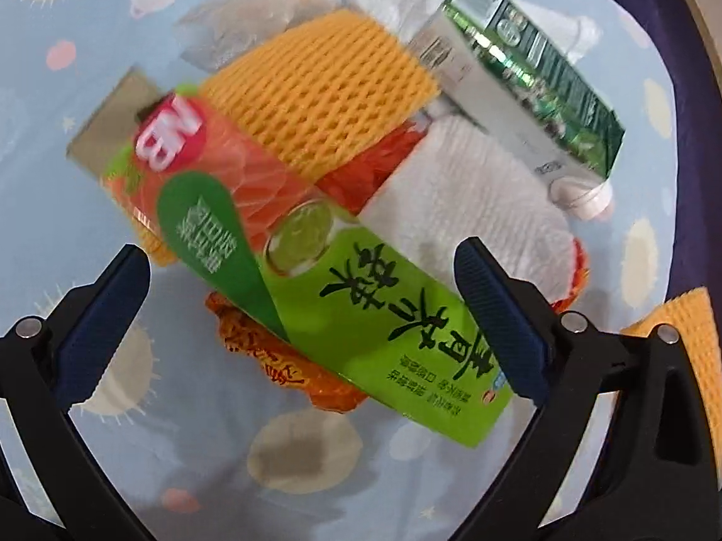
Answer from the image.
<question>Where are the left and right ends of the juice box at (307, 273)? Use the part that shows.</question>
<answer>(122, 114) and (507, 406)</answer>
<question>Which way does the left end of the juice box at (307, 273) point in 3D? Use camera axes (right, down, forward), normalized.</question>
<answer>[-0.78, -0.60, -0.21]</answer>
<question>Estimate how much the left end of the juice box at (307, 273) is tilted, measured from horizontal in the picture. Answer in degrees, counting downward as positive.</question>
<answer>-37</answer>
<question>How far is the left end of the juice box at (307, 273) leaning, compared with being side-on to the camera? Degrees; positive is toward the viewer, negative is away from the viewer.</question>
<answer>9</answer>
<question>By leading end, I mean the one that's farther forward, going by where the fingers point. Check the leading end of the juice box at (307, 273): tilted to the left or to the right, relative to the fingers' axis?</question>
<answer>Left</answer>
